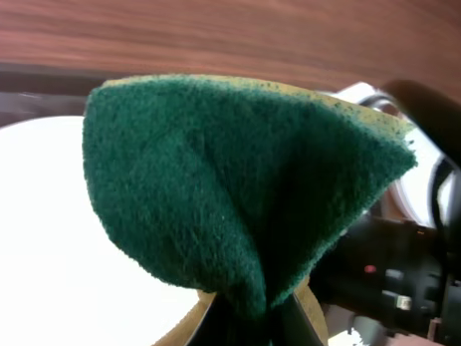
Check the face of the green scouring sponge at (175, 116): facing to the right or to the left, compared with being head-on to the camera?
Left.
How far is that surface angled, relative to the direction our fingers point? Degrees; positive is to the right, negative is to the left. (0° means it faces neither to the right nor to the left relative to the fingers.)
-5
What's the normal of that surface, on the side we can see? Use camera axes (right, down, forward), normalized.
[-0.15, 0.06, -0.99]
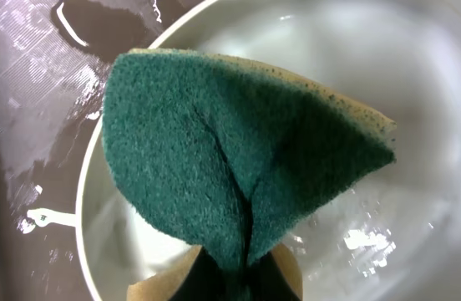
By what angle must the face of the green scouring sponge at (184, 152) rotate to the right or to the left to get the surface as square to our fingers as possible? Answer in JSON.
{"turn": "right", "degrees": 10}
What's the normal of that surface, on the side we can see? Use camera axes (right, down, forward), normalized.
[-0.19, 0.13, -0.97]
